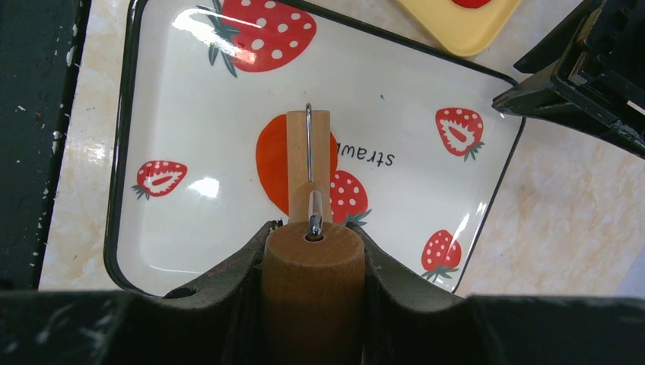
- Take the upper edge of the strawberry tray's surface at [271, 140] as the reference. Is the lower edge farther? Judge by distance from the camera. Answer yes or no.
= Yes
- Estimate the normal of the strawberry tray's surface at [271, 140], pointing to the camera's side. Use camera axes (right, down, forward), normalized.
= x=0.25, y=0.30, z=-0.92
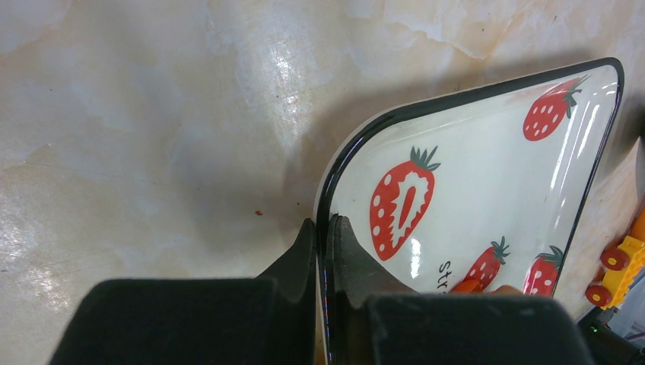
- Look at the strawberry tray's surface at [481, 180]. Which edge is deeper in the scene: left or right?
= Right
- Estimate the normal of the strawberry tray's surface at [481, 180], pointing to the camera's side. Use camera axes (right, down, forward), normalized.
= x=0.49, y=0.38, z=-0.79
